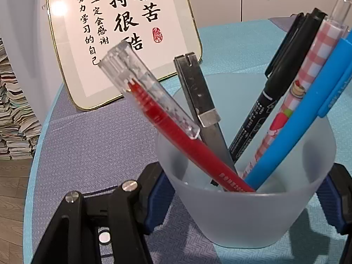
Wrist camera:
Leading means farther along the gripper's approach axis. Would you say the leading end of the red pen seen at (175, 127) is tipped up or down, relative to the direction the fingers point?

down

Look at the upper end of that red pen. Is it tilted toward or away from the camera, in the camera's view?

toward

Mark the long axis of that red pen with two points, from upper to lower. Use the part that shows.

(110, 49) and (248, 197)

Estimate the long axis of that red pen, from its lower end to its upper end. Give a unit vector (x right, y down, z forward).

(-0.62, -0.65, -0.44)

